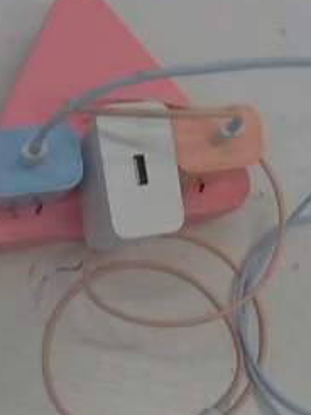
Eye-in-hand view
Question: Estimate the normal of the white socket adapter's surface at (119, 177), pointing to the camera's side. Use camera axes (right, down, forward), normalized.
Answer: (0.30, -0.17, -0.94)

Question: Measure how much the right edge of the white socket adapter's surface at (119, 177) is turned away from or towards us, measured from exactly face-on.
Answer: 15 degrees away from us.

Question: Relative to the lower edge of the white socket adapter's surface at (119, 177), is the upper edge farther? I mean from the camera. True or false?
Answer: True.

